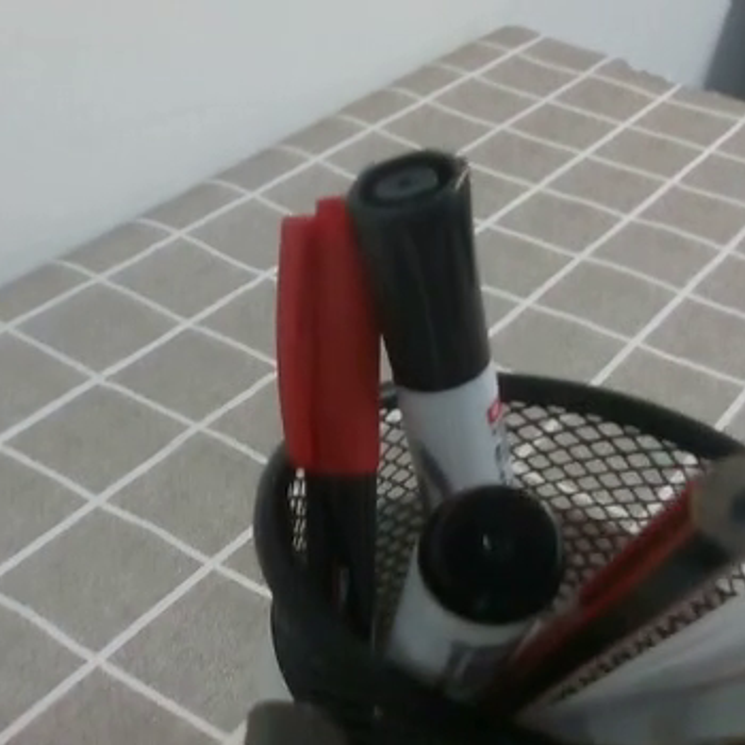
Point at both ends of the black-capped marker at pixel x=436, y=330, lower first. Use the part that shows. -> x=470, y=500 and x=403, y=155
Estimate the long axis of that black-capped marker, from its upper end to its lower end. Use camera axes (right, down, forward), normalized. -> [0.20, 0.85, 0.48]
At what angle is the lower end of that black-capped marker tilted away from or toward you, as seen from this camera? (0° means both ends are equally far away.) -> Away from me by 28°.
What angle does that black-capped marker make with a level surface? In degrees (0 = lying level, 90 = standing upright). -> 68°.
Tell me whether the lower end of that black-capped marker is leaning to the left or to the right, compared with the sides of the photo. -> To the right.
